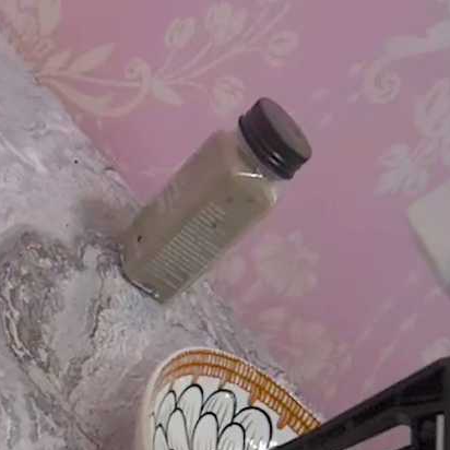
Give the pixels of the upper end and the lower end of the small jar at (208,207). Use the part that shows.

(292,118) and (133,285)

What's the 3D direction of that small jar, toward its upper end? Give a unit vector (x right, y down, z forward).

[0.69, -0.65, -0.31]

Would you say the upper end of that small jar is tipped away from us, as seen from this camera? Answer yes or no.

No

